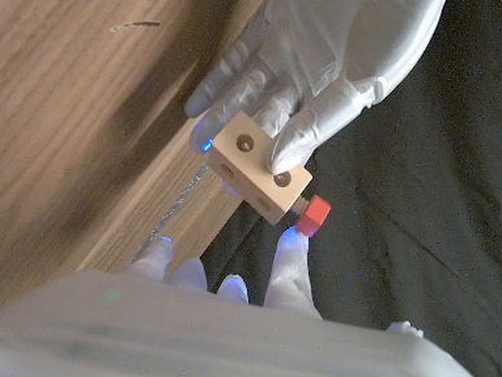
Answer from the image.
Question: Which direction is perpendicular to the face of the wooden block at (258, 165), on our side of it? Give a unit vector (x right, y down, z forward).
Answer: (0.14, -0.34, -0.93)

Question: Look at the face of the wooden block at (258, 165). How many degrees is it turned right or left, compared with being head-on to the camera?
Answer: right by 10°

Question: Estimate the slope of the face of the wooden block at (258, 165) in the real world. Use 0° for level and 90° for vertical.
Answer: 82°

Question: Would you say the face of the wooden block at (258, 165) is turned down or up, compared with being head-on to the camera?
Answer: up

